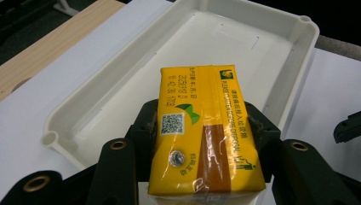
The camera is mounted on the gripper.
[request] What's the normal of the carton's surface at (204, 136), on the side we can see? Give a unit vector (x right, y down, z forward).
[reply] (0.02, -0.57, -0.82)
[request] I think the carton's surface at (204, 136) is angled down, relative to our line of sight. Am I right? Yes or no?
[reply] no
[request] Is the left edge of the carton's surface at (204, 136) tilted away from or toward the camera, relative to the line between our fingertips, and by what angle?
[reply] 1° toward
